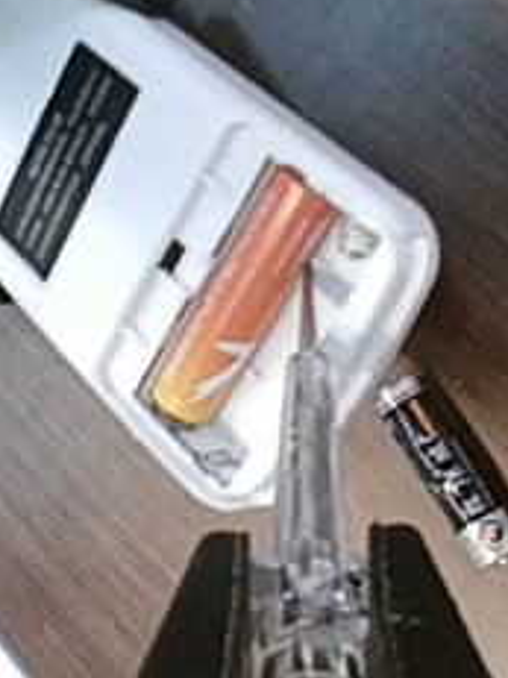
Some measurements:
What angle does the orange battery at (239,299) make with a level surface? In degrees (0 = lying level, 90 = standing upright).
12°
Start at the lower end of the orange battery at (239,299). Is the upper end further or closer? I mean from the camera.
closer
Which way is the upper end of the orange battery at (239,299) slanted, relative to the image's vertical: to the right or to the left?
right
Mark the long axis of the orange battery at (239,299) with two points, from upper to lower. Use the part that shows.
(308,177) and (169,420)
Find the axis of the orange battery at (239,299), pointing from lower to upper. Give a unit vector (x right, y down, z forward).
[0.46, -0.80, -0.39]
